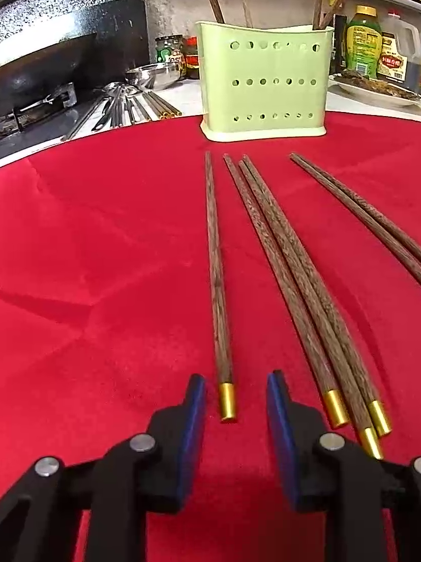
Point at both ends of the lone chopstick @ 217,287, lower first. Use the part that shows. 229,422 and 208,152
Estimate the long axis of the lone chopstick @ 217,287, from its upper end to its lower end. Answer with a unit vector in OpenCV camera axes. x=0.04, y=0.72, z=-0.70
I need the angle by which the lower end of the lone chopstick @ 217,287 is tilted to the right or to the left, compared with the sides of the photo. 4 deg right
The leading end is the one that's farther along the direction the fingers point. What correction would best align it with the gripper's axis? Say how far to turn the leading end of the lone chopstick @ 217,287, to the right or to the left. turn it 6 deg right
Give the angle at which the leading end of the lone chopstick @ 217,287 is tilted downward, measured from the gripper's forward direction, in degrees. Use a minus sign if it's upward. -36
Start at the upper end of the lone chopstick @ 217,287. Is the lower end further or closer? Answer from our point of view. closer
